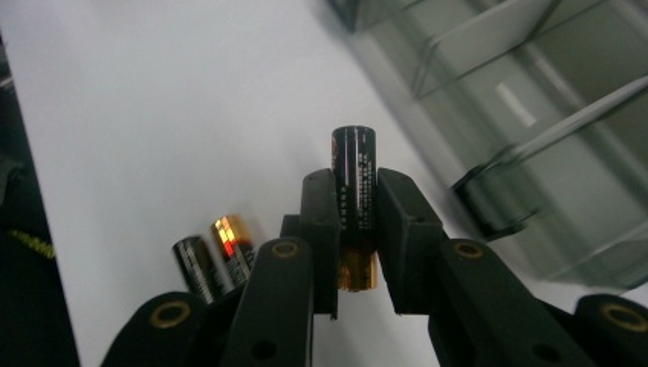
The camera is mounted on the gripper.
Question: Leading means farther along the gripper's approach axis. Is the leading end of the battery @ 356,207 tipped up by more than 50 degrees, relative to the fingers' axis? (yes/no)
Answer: Yes

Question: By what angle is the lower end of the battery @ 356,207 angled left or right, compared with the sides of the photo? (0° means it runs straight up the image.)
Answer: 3 degrees right

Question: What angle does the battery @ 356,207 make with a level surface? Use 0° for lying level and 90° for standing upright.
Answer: 8 degrees

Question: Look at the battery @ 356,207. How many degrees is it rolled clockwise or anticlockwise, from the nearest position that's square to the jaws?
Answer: 2 degrees anticlockwise

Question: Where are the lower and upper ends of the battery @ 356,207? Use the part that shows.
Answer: 360,291 and 352,126

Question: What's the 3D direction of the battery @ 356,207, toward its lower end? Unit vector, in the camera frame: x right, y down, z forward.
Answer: x=0.03, y=0.99, z=-0.12

